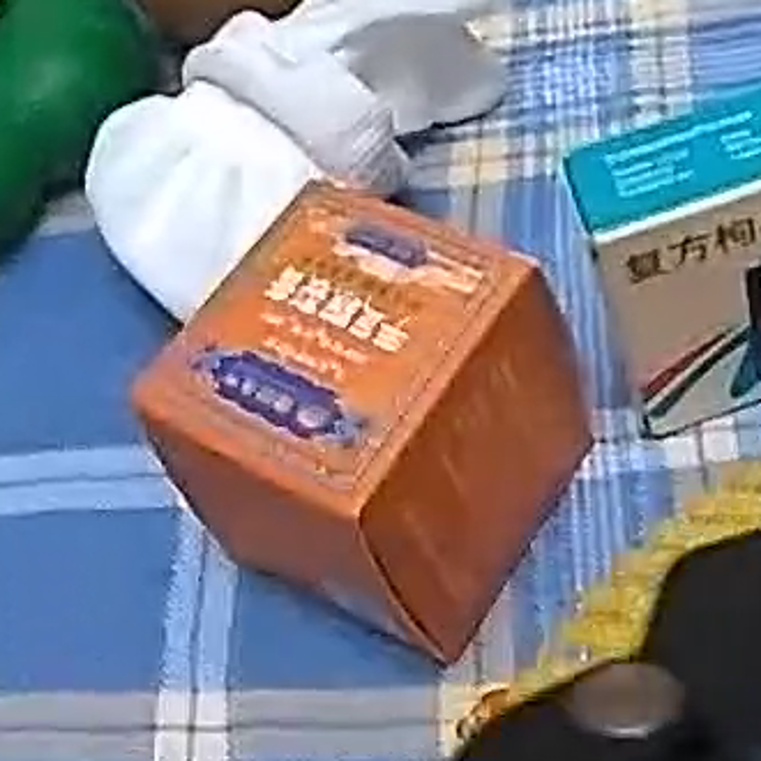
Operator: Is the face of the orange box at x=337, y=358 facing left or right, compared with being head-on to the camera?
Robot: Left.
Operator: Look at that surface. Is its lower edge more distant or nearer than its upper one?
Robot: Nearer.
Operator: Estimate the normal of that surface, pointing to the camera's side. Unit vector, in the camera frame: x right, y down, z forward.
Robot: x=-0.29, y=-0.55, z=-0.78
